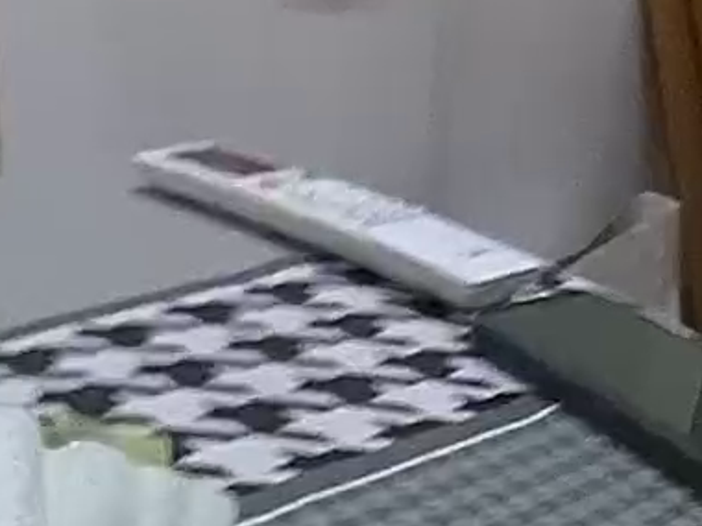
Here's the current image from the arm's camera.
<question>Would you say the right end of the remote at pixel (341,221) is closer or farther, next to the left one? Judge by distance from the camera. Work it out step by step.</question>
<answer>Ends: right (541,301); left (136,154)
Axis, left to right (right, down, forward): x=0.76, y=0.29, z=-0.58
Result: closer</answer>
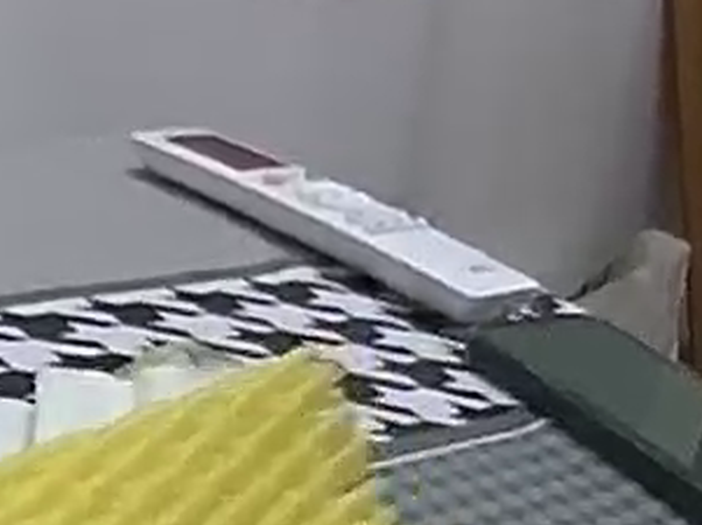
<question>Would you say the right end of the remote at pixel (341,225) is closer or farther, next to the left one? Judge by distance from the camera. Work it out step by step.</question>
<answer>Ends: right (540,322); left (136,136)
Axis, left to right (right, down, forward): x=0.76, y=0.34, z=-0.55
Result: closer</answer>
